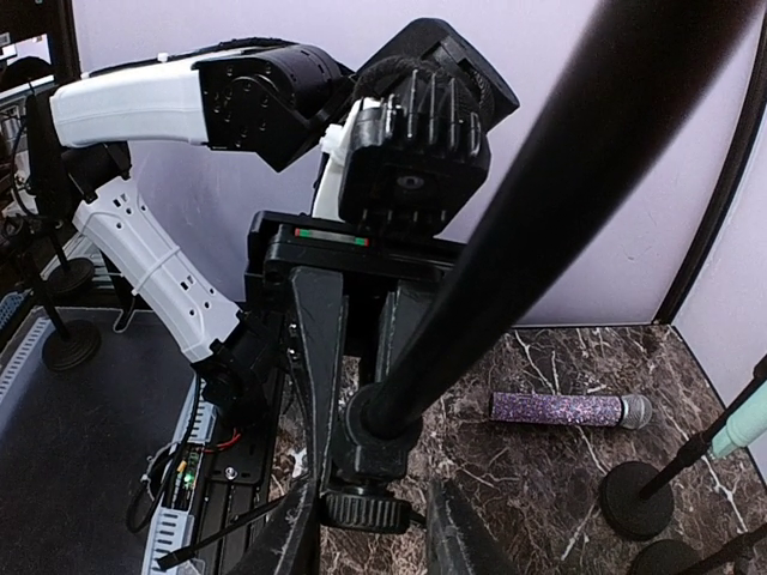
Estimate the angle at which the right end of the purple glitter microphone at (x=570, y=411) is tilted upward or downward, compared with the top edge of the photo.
2° down
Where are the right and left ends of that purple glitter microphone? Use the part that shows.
(x=651, y=413) and (x=488, y=406)
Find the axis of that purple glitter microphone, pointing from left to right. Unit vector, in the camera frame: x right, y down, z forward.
[0.99, 0.09, -0.11]
